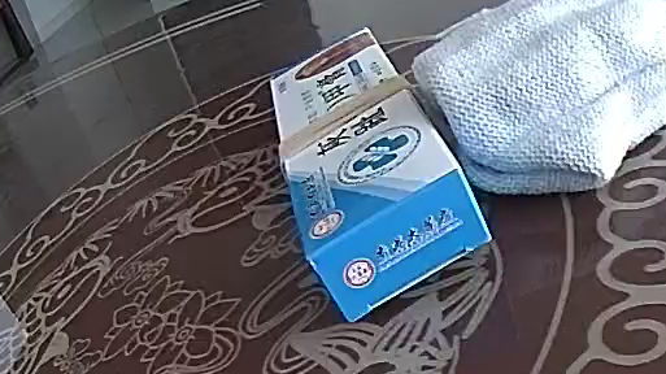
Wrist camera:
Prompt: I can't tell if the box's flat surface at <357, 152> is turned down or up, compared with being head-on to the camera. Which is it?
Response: up

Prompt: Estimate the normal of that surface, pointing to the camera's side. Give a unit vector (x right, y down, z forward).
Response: x=-0.46, y=-0.78, z=-0.43

